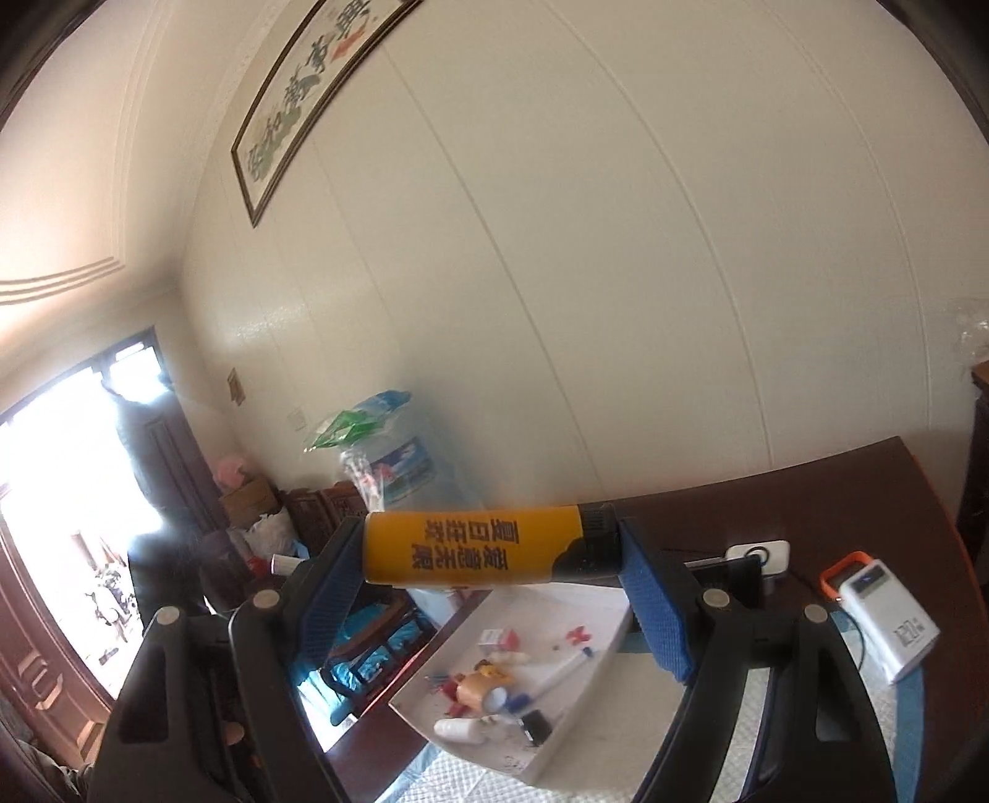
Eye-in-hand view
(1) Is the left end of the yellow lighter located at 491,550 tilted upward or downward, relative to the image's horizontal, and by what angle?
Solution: down by 3 degrees
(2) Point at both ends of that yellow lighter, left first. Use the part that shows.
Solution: 363,552 and 619,538
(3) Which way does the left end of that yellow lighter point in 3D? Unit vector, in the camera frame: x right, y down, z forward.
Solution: (-1.00, 0.06, -0.01)
